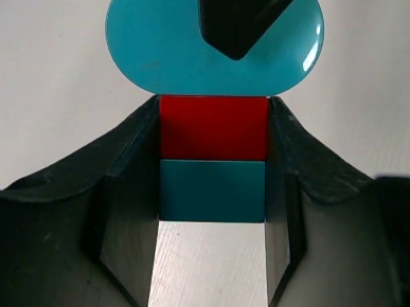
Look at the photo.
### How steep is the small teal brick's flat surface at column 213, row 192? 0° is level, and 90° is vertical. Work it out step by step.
Normal (right, down, forward): (-0.09, 0.34, -0.94)
Up: (-0.17, -0.13, -0.98)
Result: 27 degrees

